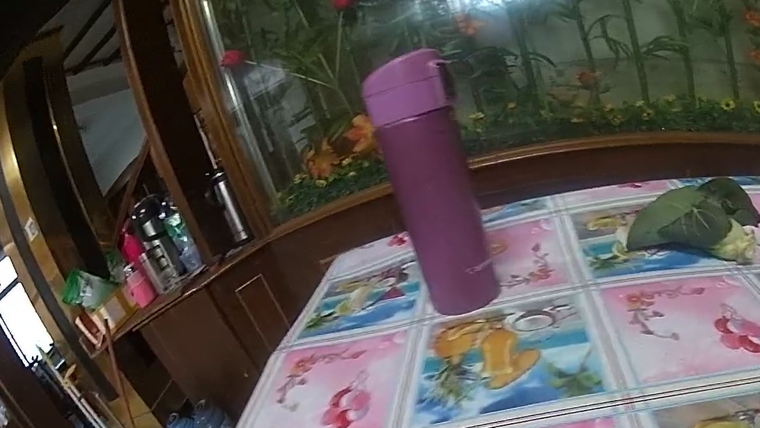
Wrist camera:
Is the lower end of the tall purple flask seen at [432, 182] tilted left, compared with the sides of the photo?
no
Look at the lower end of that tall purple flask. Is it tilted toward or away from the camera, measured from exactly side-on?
away
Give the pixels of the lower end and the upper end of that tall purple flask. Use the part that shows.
[474, 311] and [392, 57]
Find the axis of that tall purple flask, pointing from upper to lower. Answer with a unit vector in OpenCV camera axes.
x=0.37, y=0.90, z=0.24
